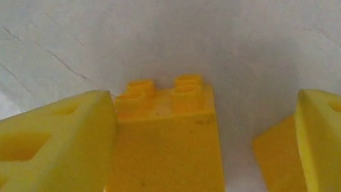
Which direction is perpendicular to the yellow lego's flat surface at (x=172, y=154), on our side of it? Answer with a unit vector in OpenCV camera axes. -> x=-0.09, y=0.31, z=-0.95
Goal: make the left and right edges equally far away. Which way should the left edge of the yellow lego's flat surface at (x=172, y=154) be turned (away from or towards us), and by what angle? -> Turn it towards us by 5°
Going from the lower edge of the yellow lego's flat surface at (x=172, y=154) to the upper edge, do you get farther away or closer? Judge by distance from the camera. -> Closer
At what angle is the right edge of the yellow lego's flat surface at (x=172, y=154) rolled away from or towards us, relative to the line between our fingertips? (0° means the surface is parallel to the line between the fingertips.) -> 0°
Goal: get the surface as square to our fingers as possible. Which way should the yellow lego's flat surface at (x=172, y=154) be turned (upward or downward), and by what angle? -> Turn it downward by 27°
